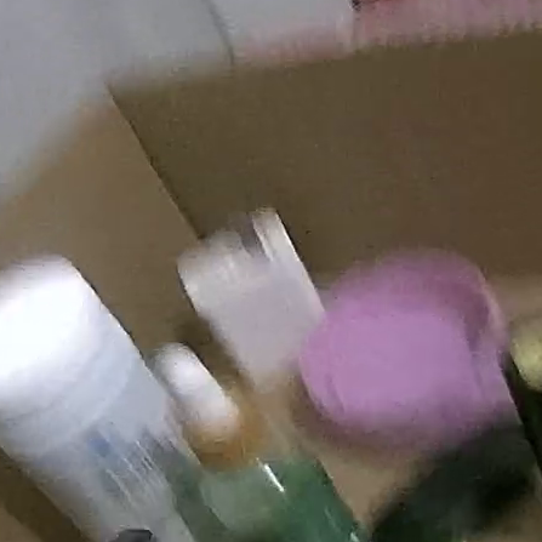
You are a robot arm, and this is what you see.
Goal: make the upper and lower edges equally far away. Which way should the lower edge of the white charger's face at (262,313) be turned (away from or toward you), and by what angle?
turn it toward me by 29°
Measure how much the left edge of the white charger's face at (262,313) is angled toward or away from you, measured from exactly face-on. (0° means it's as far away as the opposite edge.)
0°
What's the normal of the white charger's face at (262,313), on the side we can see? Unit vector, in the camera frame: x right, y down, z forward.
[0.01, 0.44, -0.90]
